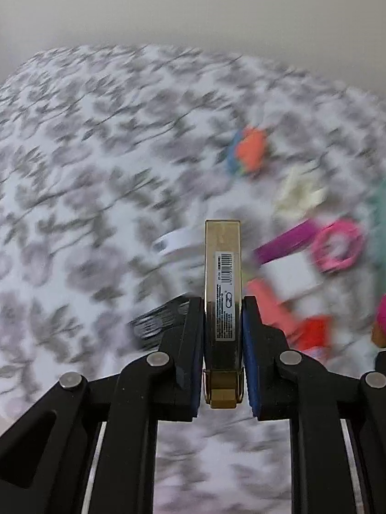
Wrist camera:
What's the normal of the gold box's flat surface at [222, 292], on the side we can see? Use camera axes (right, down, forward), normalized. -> (-0.07, -0.25, -0.97)
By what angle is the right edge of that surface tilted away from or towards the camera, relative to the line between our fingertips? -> 0 degrees
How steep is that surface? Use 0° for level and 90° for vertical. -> 8 degrees
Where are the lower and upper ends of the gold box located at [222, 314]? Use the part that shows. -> [223, 409] and [222, 219]
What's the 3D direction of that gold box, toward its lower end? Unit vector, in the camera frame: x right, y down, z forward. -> (-0.02, 0.97, -0.23)
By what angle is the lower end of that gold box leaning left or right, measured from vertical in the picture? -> 0 degrees
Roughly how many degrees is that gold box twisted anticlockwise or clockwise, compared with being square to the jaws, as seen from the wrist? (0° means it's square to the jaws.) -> 0 degrees
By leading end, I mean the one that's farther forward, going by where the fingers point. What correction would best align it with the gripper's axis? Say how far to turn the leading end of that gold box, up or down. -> turn it 56 degrees down
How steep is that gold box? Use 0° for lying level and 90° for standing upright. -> 8 degrees
